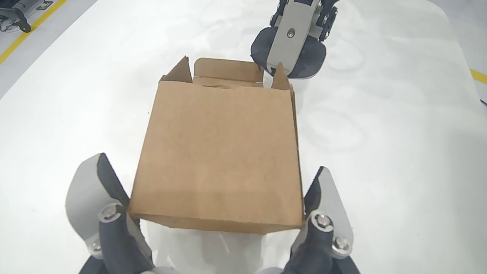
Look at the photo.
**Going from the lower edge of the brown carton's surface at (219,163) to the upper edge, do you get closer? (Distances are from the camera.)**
no

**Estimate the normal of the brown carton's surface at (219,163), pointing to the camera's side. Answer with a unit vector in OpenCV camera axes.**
x=0.13, y=-0.49, z=-0.86

